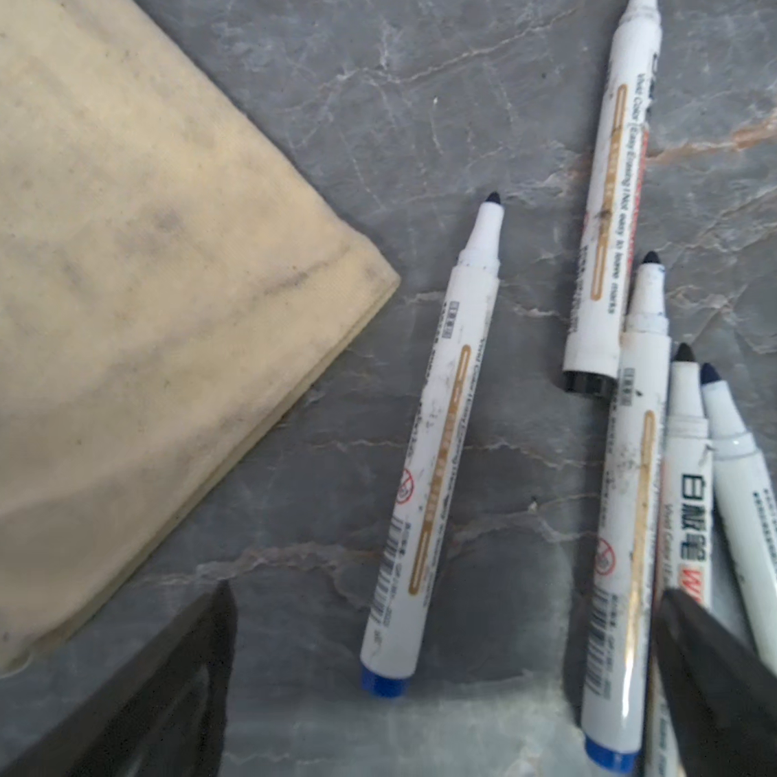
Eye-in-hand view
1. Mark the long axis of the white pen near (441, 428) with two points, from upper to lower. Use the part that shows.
(493, 192) and (381, 696)
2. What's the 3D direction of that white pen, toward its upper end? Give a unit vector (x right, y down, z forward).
[0.24, -0.97, -0.01]
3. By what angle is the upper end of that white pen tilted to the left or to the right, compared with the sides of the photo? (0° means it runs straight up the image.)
Right by 13 deg.
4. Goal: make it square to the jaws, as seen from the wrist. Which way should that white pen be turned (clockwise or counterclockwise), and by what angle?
Turn it CCW by 16 deg.
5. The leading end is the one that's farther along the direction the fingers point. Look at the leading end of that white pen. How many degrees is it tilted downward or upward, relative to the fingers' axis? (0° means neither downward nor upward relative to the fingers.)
Up by 59 deg.
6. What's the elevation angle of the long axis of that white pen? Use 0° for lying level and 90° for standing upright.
2 deg.
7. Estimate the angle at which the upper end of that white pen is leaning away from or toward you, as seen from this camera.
Toward by 4 deg.
